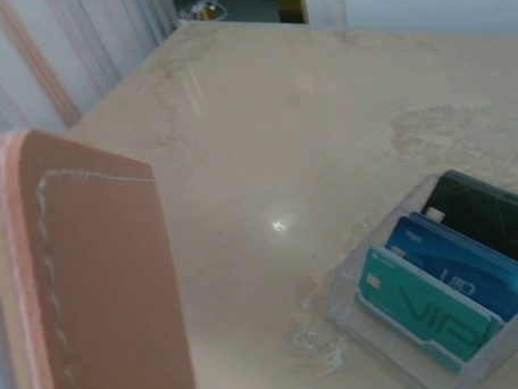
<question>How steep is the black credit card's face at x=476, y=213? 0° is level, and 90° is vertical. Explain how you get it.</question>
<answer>Normal (right, down, forward): x=-0.69, y=-0.10, z=-0.72
Up: x=-0.23, y=-0.68, z=-0.69
Result: 43 degrees.</answer>
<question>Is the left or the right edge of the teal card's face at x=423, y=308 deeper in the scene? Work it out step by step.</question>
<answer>Normal (right, down, forward): x=-0.76, y=0.25, z=-0.61
Result: Left.</answer>
